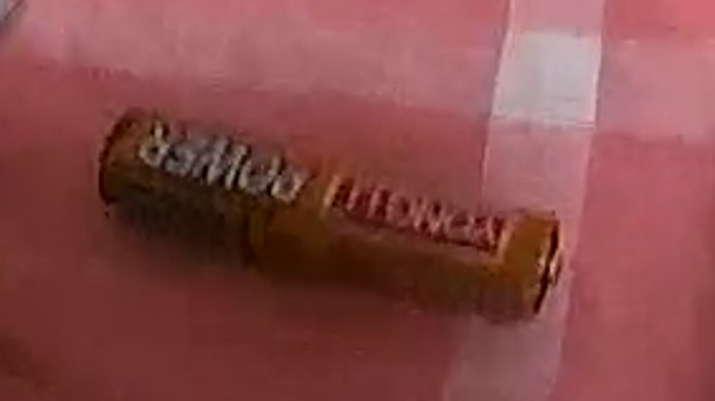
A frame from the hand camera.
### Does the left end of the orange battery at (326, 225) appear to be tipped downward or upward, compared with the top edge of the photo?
Upward.

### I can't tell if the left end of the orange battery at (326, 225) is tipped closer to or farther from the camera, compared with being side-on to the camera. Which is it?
Farther from the camera.

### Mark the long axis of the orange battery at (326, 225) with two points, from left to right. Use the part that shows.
(98, 157) and (556, 284)

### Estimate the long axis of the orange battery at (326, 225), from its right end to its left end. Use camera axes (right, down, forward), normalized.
[-0.92, -0.25, 0.29]

